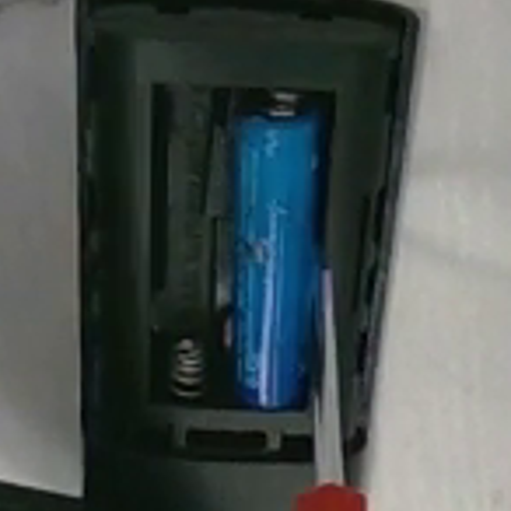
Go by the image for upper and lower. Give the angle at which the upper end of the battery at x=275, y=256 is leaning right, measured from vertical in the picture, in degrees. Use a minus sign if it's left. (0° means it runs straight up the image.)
1
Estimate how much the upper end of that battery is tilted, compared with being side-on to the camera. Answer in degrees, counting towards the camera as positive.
24
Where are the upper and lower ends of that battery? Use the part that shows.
x=279, y=99 and x=272, y=408
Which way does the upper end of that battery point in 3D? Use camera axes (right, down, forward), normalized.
x=0.02, y=-0.92, z=-0.40
